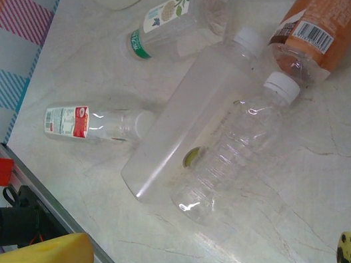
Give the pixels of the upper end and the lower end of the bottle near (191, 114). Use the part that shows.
(255, 32) and (130, 194)

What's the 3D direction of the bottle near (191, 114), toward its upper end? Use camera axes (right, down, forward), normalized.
[0.60, -0.78, -0.17]

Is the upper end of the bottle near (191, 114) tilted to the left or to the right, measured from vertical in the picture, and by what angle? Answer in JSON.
{"direction": "right", "degrees": 38}

